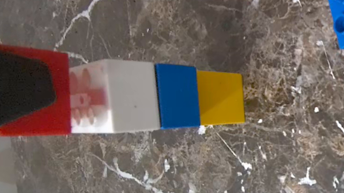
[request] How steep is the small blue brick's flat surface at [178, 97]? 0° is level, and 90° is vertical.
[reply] 86 degrees
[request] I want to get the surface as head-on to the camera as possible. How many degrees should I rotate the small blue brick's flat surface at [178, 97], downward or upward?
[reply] turn it 1 degree down
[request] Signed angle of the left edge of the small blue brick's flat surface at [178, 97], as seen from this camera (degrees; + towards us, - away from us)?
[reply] 31
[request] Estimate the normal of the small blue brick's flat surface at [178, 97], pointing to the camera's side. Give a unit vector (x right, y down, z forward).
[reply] [0.50, -0.01, -0.87]
